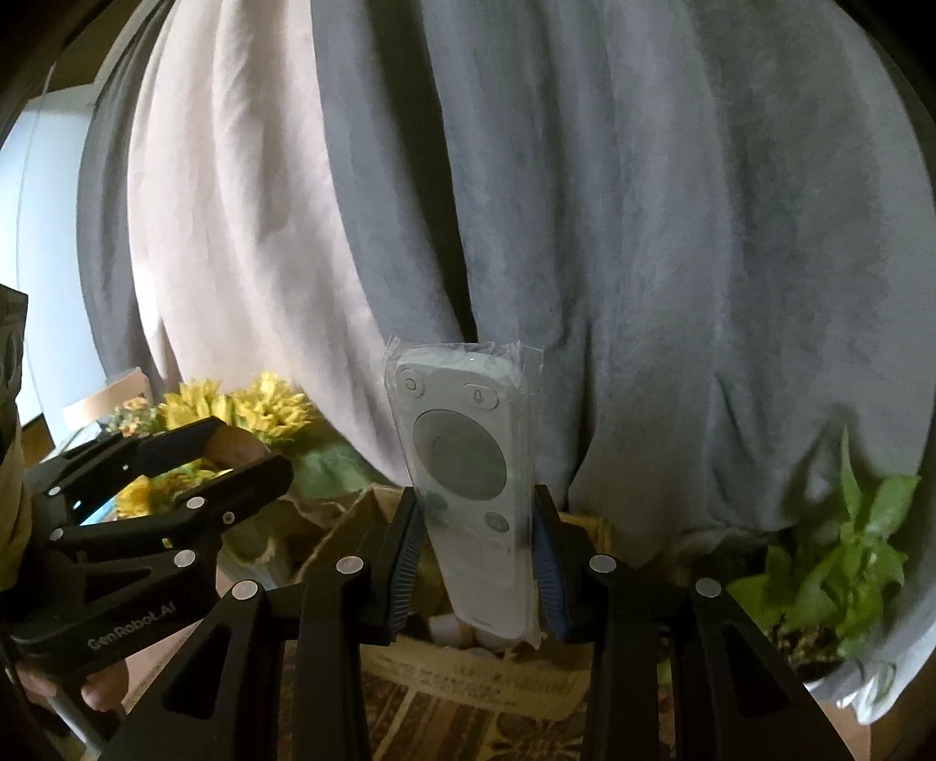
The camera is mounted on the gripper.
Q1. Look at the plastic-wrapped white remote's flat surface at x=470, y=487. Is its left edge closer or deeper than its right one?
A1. Deeper

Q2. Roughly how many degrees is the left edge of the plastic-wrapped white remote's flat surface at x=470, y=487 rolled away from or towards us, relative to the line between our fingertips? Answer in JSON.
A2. {"direction": "away", "degrees": 22}

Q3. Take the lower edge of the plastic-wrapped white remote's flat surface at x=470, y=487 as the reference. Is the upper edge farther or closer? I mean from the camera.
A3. Closer

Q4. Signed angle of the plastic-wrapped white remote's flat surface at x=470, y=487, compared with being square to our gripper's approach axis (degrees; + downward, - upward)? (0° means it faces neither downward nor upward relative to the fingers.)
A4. 16

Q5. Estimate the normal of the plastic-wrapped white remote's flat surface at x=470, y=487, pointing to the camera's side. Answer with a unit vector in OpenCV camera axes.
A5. [-0.39, 0.42, -0.82]

